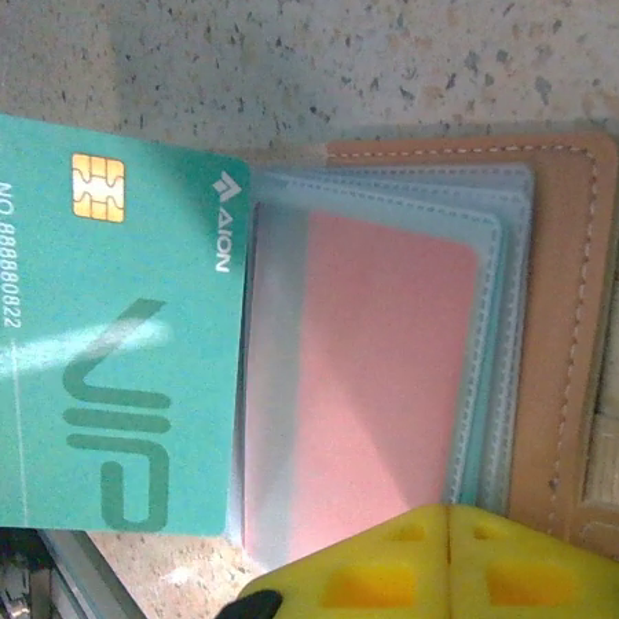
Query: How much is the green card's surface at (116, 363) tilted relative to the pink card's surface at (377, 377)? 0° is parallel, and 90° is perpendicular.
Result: 40°
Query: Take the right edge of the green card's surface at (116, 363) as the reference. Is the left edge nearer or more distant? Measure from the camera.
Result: More distant
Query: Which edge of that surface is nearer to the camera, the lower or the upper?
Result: Upper
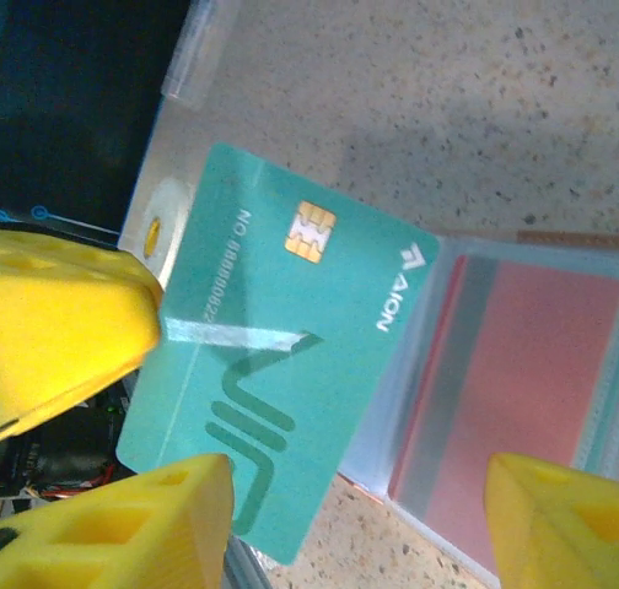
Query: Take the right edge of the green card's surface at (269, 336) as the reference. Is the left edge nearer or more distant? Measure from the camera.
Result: More distant
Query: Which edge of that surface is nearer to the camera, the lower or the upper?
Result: Upper
